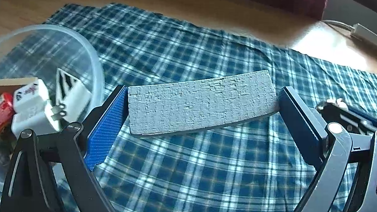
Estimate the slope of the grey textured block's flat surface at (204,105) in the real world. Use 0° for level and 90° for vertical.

16°

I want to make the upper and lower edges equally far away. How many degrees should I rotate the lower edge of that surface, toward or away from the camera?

Turn it away from the camera by 19°

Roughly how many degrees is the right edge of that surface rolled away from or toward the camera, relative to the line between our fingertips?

Away from the camera by 1°

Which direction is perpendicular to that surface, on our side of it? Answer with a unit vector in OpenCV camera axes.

(-0.03, -0.32, -0.95)

